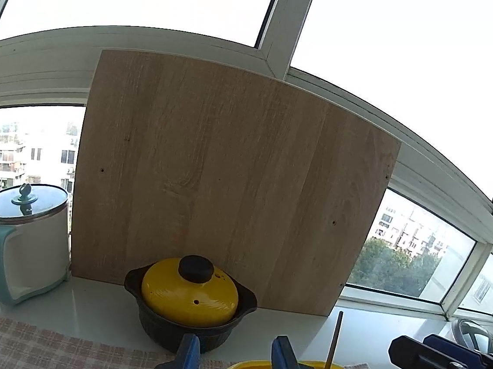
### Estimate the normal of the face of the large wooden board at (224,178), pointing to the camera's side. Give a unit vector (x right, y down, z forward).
x=0.17, y=0.18, z=-0.97

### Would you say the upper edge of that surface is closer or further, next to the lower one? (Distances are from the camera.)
closer

